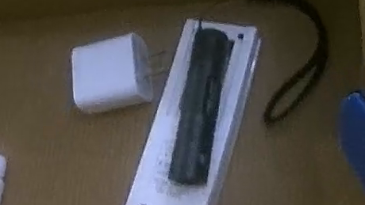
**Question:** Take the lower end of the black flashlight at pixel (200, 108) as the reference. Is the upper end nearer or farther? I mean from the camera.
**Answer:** Farther.

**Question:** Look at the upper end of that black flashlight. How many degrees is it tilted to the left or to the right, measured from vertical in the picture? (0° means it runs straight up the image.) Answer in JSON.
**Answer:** {"direction": "right", "degrees": 9}

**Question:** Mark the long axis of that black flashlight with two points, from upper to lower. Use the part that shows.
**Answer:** (212, 29) and (187, 186)

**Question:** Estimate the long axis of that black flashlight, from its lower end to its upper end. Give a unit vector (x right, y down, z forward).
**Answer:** [0.16, -0.90, 0.40]

